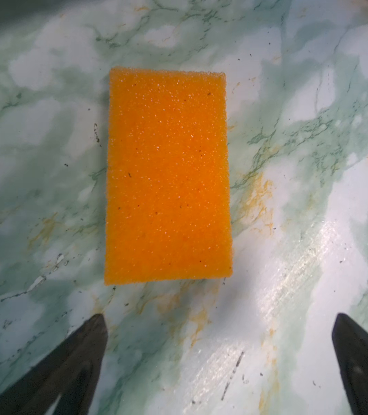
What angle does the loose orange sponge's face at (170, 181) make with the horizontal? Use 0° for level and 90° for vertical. 1 degree
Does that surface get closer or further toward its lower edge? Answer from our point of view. closer
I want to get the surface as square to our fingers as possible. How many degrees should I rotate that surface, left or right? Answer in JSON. {"turn": "left", "degrees": 9}
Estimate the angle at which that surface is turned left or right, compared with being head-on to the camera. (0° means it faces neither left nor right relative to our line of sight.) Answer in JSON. {"direction": "left", "degrees": 4}
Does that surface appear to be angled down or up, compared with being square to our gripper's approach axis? up
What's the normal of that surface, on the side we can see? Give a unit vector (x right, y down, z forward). x=-0.01, y=-0.08, z=-1.00
